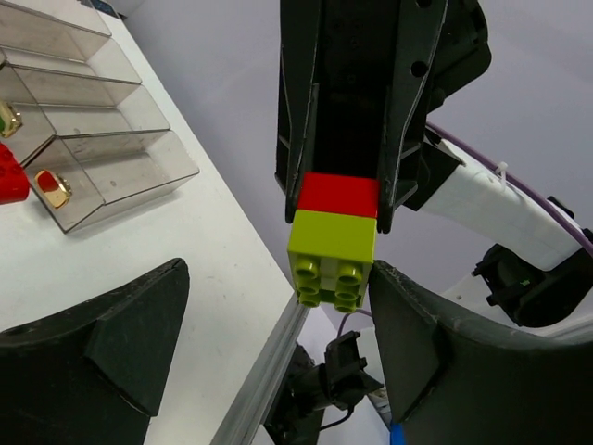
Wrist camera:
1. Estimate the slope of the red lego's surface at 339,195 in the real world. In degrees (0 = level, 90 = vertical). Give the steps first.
Normal (right, down, forward): (-0.05, -0.55, -0.83)
Up: (0.82, -0.48, -0.31)
Result: 61°.
